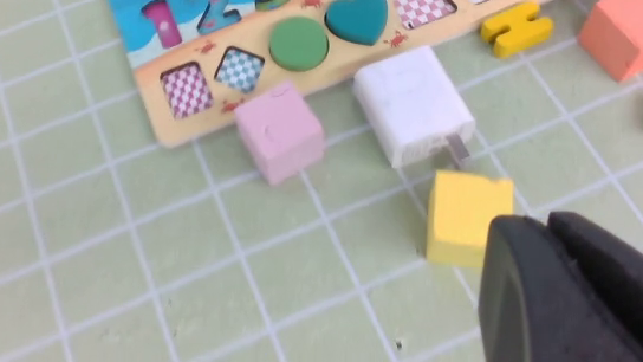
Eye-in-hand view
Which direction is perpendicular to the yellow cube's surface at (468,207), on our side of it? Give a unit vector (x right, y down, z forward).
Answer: x=-0.03, y=-0.36, z=-0.93
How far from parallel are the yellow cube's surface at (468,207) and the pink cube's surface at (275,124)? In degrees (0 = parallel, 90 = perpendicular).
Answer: 2°.
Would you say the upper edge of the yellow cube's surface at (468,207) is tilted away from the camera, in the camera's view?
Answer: Yep.
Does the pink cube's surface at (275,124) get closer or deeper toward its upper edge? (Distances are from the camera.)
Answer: Deeper.
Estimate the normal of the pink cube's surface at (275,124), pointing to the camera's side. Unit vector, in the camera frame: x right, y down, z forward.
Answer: x=-0.04, y=-0.39, z=-0.92
